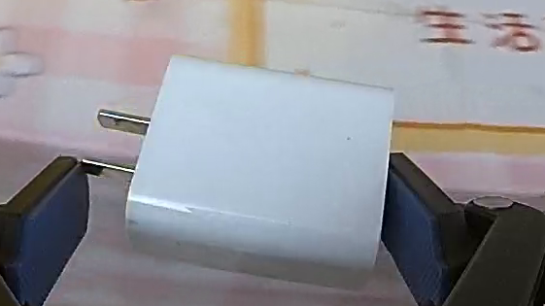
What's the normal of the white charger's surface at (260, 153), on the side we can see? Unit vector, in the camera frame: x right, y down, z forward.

(0.03, -0.46, -0.89)

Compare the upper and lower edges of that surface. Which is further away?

upper

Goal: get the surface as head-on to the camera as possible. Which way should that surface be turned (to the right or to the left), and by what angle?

turn it left by 1 deg

